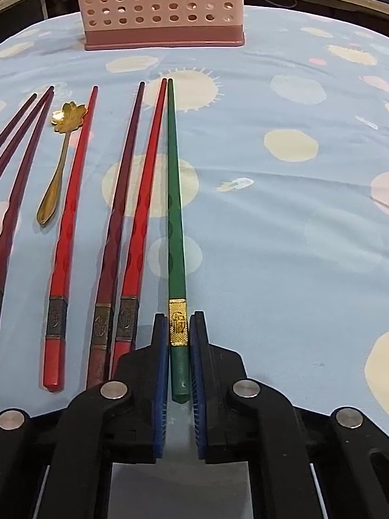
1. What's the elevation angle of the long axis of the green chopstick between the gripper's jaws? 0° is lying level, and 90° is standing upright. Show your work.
Ends: upper column 170, row 79; lower column 182, row 402
Axis, lower to upper (right, down, forward): (-0.06, -0.80, 0.59)
Up: (-0.01, -0.56, -0.83)
Result: 2 deg.
